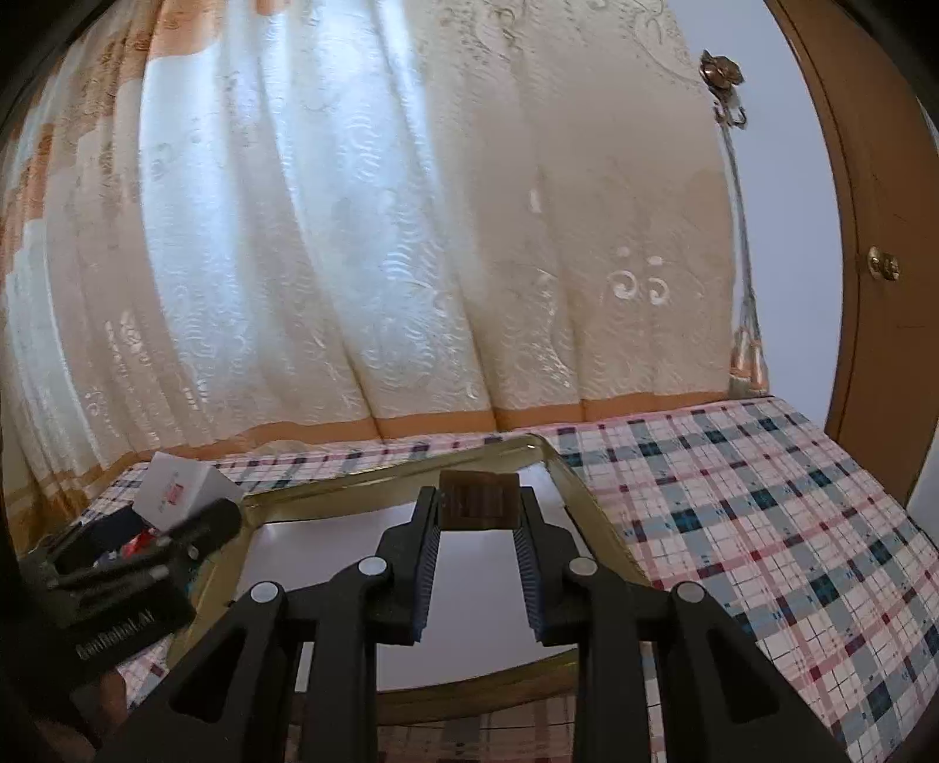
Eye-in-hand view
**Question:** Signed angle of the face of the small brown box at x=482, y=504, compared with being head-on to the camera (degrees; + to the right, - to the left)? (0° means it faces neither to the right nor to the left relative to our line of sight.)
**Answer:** 5

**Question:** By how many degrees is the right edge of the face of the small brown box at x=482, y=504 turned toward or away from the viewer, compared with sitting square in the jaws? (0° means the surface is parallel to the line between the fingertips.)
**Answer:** Away by 3°

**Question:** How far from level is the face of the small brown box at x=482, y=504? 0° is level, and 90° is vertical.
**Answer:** 52°

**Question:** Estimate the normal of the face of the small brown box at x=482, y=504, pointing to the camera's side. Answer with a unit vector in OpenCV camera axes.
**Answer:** [0.05, -0.31, -0.95]

